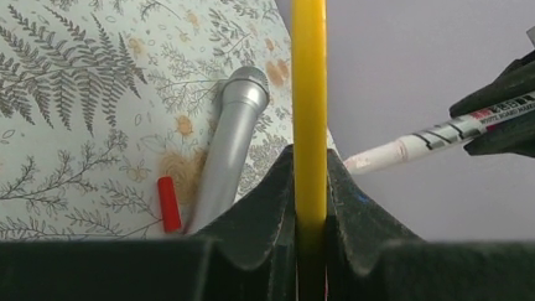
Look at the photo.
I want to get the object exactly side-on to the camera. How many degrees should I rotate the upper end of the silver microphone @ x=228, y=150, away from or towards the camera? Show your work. Ends: upper x=253, y=67; lower x=201, y=236
Axis, lower to upper (right, down, forward): [0.15, -0.71, 0.69]
Result: turn it 44° towards the camera
